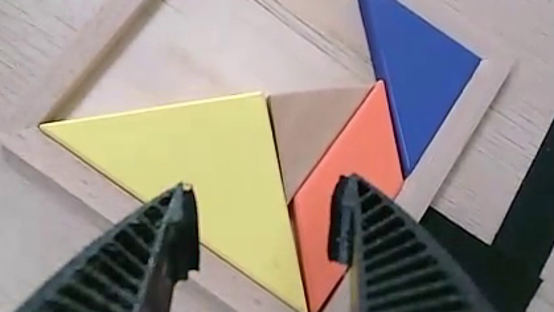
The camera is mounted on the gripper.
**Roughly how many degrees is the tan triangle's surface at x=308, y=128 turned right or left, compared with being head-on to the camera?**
11° right.

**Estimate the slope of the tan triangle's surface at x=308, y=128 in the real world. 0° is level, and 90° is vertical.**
2°.

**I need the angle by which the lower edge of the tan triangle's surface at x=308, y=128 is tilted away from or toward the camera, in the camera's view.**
11° toward.

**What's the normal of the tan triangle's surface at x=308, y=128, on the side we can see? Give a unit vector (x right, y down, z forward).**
[0.14, -0.14, -0.98]

